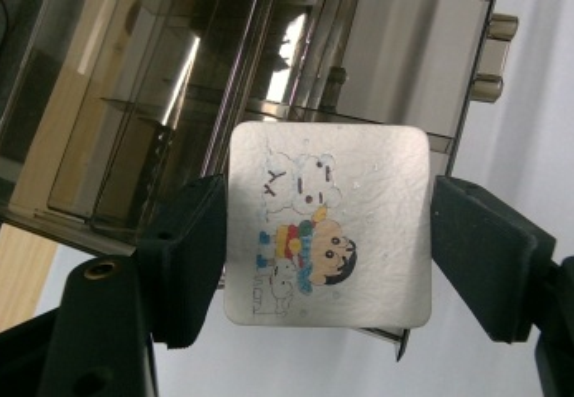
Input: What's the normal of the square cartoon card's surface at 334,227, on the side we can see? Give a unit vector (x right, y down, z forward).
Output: (-0.07, -0.06, -1.00)
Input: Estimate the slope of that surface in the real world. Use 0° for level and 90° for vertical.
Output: 16°
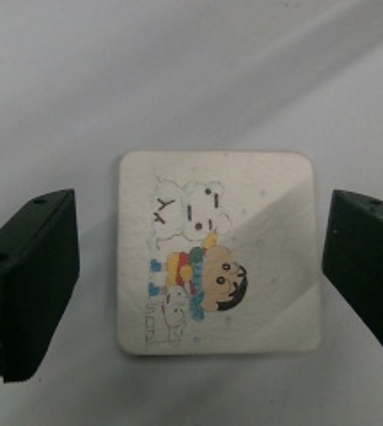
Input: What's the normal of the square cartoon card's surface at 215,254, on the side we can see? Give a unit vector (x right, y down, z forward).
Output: (0.11, -0.14, -0.98)
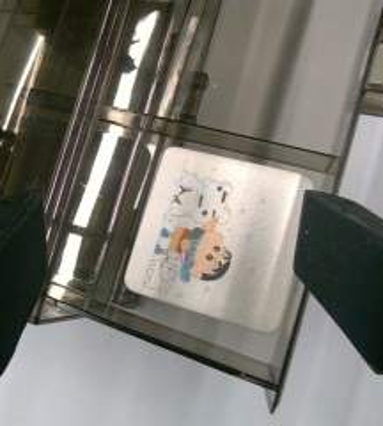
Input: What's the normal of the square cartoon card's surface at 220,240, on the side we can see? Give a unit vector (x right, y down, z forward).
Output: (-0.14, -0.19, -0.97)
